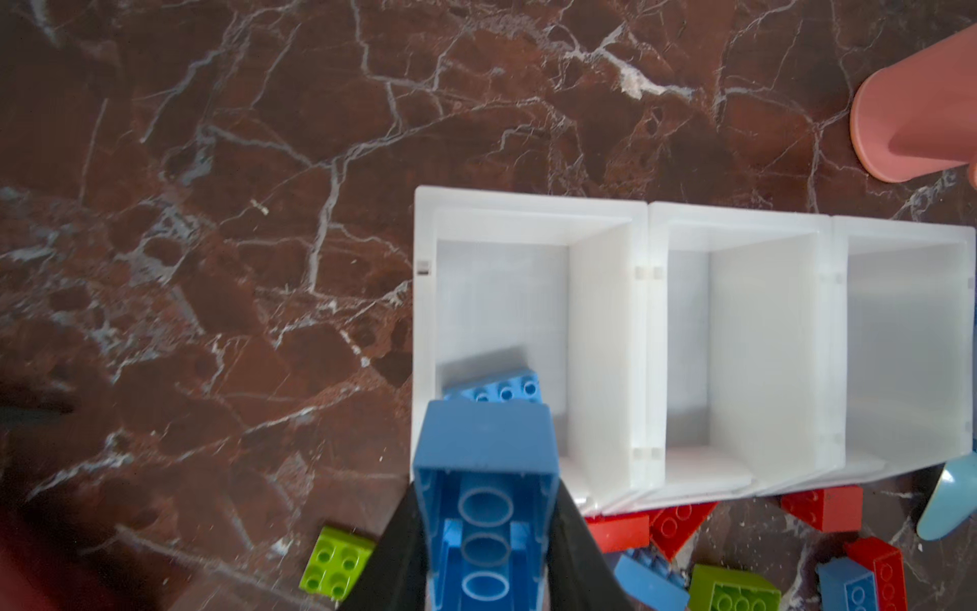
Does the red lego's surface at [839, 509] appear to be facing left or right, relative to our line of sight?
right
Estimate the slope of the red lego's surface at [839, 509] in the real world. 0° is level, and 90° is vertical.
1 deg
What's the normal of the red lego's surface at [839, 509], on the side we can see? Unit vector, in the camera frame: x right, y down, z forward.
x=0.18, y=0.01, z=-0.98
